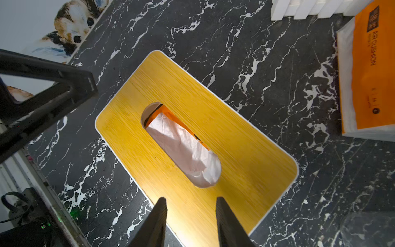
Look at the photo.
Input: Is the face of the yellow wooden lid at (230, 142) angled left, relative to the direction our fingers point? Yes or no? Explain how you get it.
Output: Normal (right, down, forward): (-0.18, -0.21, -0.96)
Fingers: (-0.03, -0.44, 0.90)
Result: yes
